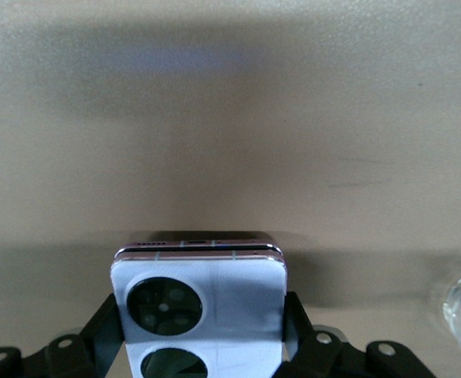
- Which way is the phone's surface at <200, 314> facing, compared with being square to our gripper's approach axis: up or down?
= down
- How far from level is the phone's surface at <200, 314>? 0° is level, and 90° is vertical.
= 7 degrees
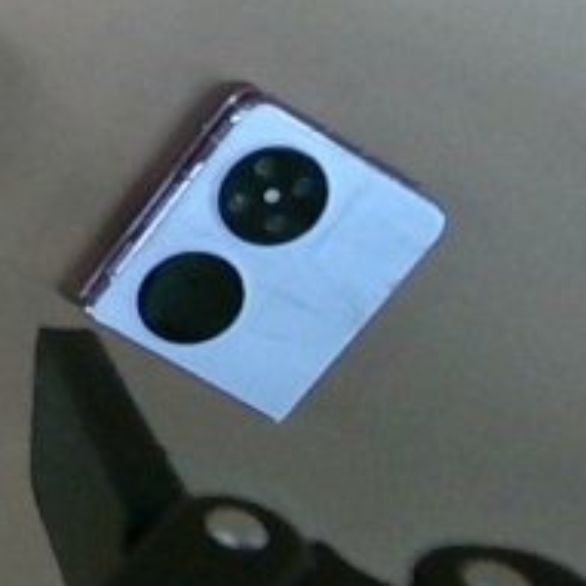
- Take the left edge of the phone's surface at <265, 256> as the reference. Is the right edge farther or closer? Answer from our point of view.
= farther
